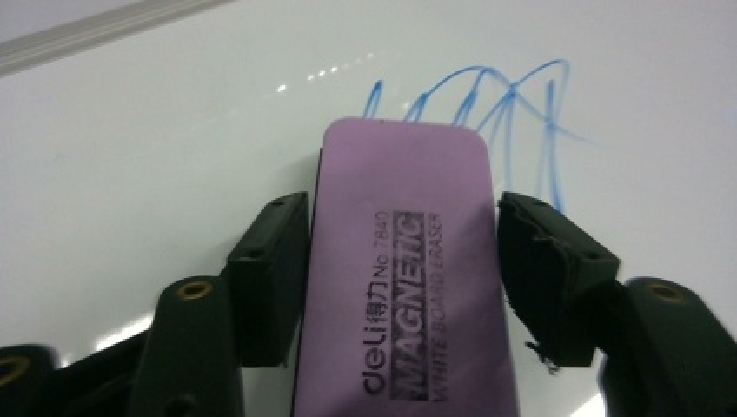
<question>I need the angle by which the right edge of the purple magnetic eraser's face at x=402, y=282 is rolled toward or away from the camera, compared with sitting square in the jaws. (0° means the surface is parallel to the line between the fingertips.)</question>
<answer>Away from the camera by 2 deg</answer>
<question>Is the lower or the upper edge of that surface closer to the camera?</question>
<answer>The lower edge</answer>
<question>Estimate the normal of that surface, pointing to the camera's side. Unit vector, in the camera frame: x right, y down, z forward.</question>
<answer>[0.04, -0.45, -0.89]</answer>
